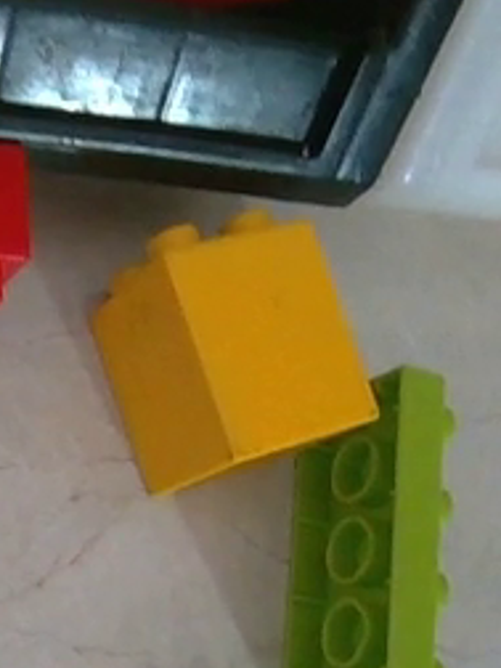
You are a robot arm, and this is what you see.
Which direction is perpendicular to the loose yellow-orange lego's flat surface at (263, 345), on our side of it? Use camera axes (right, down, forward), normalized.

x=0.51, y=-0.32, z=-0.80

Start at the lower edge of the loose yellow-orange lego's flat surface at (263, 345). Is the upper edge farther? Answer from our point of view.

yes

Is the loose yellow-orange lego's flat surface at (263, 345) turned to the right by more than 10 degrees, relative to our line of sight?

yes

